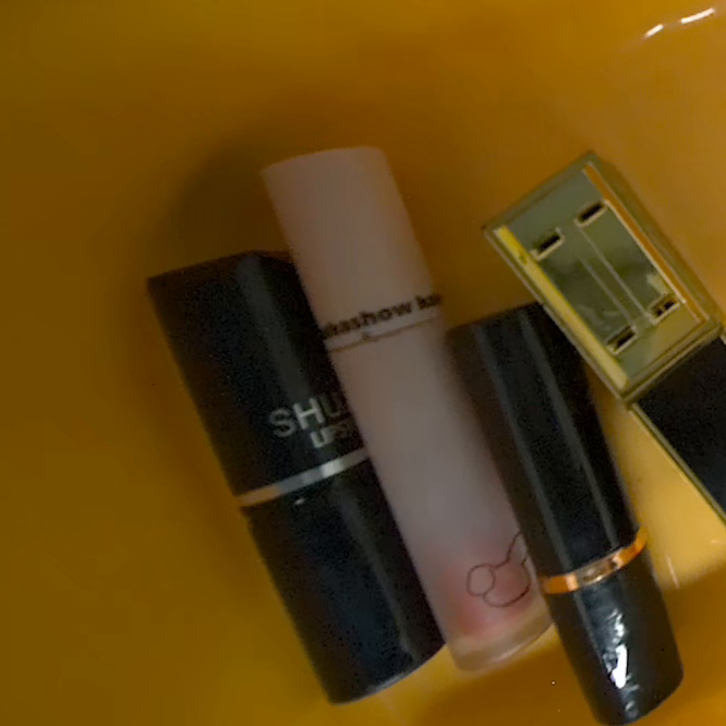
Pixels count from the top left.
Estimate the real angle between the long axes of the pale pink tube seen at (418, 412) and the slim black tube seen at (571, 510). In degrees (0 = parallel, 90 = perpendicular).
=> 1°
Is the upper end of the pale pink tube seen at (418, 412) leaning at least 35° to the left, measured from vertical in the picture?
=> No
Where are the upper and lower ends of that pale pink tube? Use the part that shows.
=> (322, 151) and (510, 659)
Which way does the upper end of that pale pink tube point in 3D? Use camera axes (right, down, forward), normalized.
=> (-0.32, -0.95, -0.04)
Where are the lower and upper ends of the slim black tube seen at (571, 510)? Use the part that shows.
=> (641, 717) and (504, 311)
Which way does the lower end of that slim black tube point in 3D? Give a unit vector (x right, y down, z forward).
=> (0.32, 0.95, 0.03)
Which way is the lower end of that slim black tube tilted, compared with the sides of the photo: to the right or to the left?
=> Right
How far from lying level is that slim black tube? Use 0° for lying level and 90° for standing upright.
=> 0°
